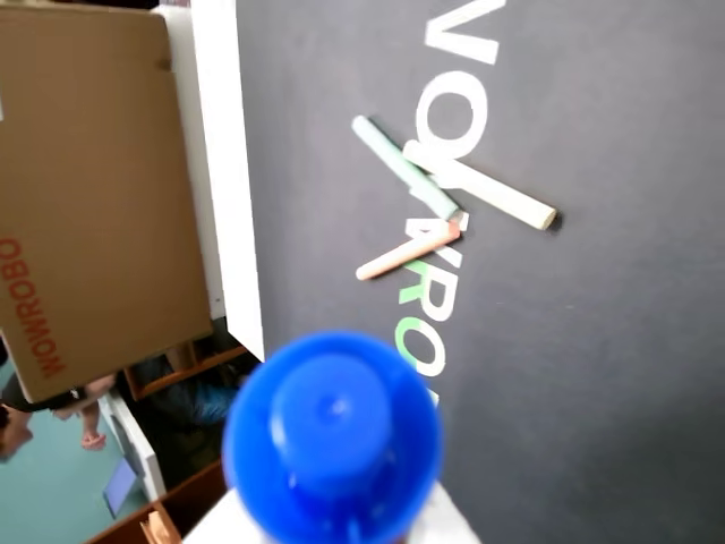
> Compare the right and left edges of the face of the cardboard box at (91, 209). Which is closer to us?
Left
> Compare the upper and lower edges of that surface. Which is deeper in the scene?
Lower
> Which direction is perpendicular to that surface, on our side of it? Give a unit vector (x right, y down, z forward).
x=0.71, y=0.34, z=-0.62
